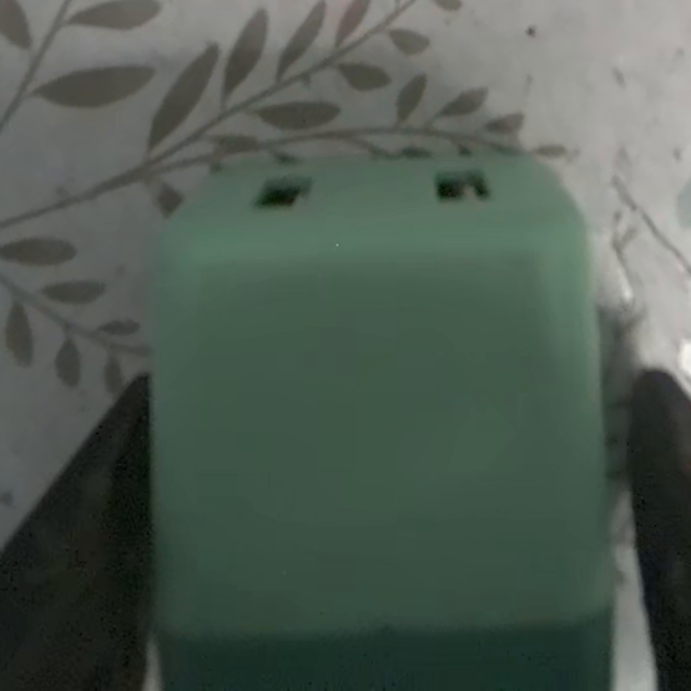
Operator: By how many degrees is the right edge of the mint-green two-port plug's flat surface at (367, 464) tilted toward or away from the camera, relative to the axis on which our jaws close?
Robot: 1° away from the camera
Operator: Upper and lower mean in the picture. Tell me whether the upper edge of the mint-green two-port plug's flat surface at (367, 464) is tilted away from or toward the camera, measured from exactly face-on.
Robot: toward the camera
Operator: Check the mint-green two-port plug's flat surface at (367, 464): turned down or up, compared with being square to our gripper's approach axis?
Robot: up
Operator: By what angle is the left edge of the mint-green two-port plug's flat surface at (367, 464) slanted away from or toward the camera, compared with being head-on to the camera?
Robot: 0°
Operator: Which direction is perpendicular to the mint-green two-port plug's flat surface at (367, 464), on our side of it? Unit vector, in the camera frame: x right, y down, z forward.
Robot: [-0.03, 0.38, -0.92]
